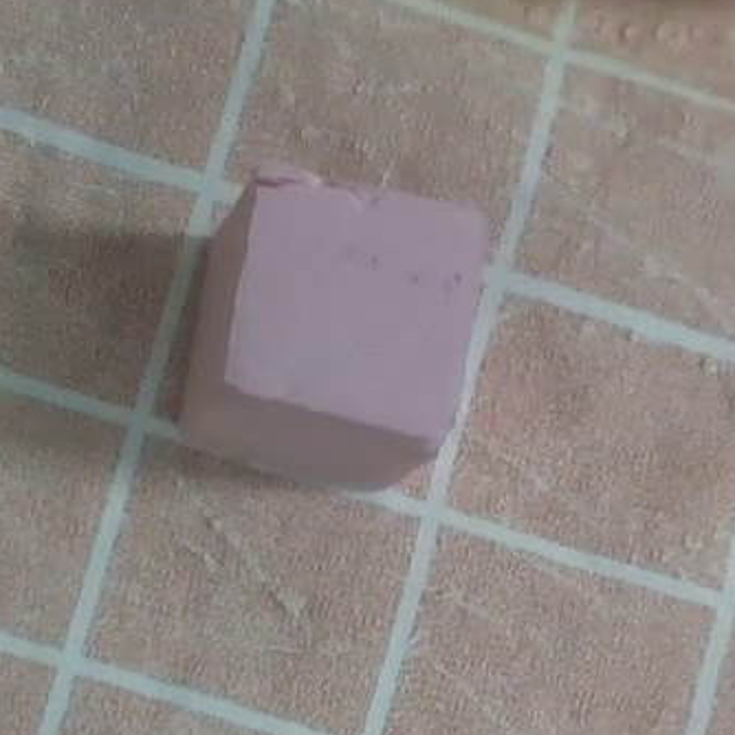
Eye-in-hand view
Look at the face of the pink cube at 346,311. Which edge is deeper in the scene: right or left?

right

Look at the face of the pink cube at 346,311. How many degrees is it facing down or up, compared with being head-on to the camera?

up by 18 degrees

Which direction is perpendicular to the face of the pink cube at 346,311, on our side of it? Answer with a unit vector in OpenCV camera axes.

[0.27, -0.28, -0.92]

